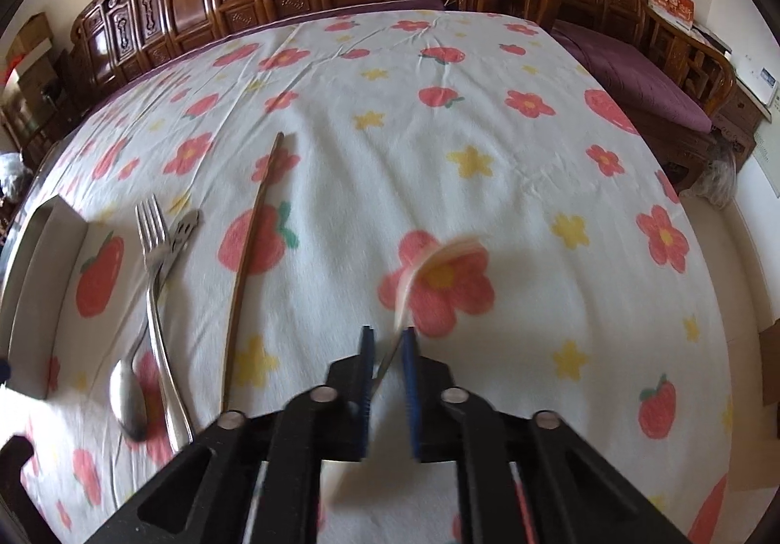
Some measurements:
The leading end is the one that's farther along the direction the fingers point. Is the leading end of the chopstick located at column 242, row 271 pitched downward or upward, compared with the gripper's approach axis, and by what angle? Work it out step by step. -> Ends: upper column 281, row 132; lower column 225, row 414
Axis, lower to upper (right, down, forward): (-0.03, -0.89, 0.45)
Fingers: (-0.01, -0.28, 0.96)
Result: up by 47 degrees
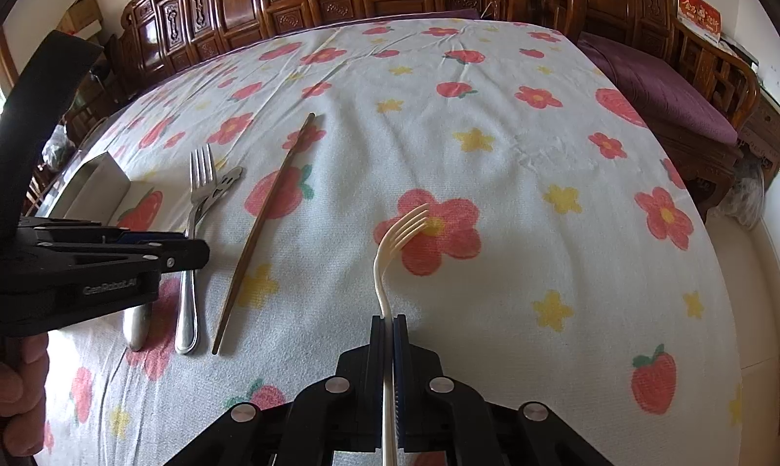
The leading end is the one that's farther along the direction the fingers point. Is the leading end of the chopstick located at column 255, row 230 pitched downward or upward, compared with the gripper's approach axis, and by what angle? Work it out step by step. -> Ends: upper column 312, row 113; lower column 214, row 354
Axis, lower to upper (right, down, forward): (0.10, -0.80, 0.59)
Fingers: (-0.01, -0.19, 0.98)
Result: up by 43 degrees
